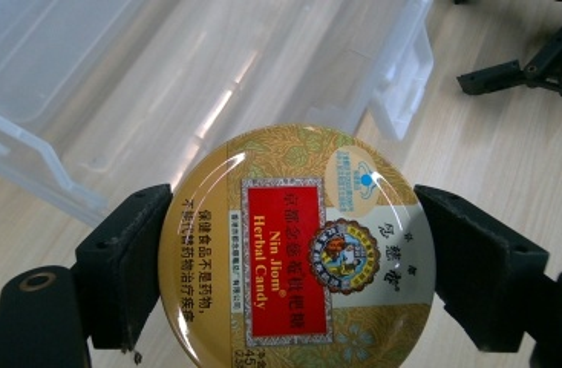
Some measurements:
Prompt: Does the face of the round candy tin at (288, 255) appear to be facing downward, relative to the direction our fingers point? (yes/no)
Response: No.

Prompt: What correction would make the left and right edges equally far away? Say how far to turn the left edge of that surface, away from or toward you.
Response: Turn it away from me by 6 degrees.

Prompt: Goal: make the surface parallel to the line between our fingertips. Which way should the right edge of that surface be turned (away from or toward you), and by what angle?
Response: Turn it toward me by 1 degree.

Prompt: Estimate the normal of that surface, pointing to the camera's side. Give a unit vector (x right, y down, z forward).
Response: (0.08, -0.16, -0.98)

